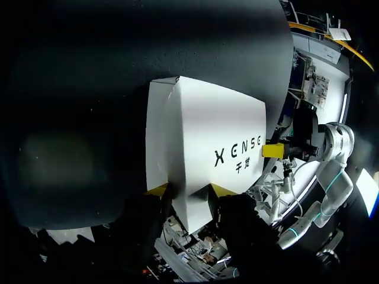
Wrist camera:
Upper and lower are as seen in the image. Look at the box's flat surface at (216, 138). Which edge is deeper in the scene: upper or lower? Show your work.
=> Normal (right, down, forward): x=0.65, y=0.14, z=-0.75
Result: the lower edge
